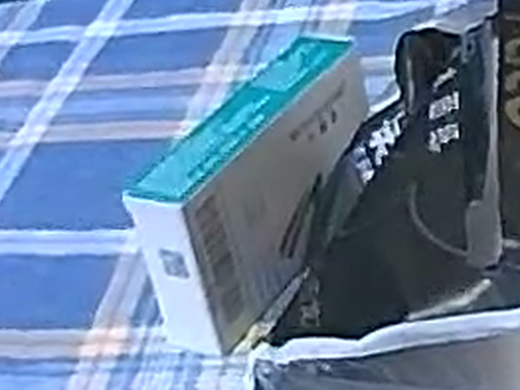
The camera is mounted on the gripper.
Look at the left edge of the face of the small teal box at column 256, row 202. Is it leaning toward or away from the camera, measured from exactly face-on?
toward the camera
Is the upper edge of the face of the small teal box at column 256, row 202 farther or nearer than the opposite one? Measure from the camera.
nearer
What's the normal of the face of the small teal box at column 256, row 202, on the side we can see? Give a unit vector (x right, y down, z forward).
(0.80, 0.14, -0.59)
